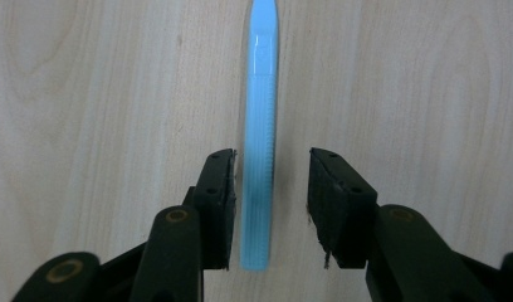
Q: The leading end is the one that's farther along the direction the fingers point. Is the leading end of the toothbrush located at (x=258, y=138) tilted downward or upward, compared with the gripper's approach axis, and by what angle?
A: Upward by 74 deg
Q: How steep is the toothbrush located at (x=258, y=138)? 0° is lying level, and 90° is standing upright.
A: 1 deg
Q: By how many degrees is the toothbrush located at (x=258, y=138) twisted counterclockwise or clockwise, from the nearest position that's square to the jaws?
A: Clockwise by 2 deg
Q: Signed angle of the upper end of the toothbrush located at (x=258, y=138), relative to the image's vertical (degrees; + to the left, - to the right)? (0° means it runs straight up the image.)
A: -2
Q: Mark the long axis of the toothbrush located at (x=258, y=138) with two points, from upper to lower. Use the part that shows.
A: (x=264, y=0) and (x=253, y=270)
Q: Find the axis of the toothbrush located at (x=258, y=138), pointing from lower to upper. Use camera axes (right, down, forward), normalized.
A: x=0.04, y=-1.00, z=-0.03
